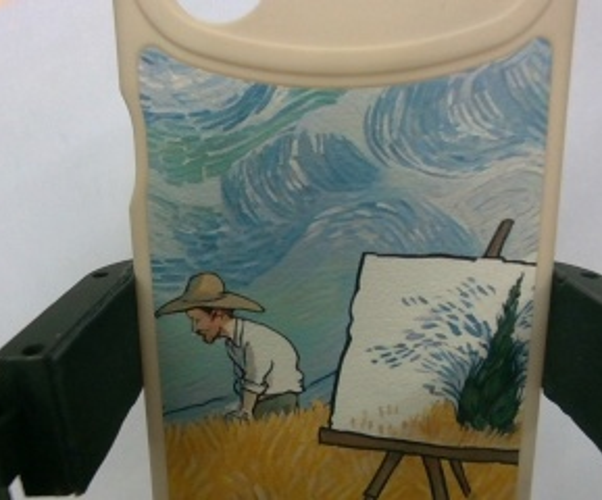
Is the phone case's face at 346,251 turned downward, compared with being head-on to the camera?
Yep

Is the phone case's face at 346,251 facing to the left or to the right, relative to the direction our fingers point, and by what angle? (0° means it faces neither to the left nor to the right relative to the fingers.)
To the left by 1°

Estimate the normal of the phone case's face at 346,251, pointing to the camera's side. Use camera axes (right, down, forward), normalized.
(-0.01, 0.18, -0.98)

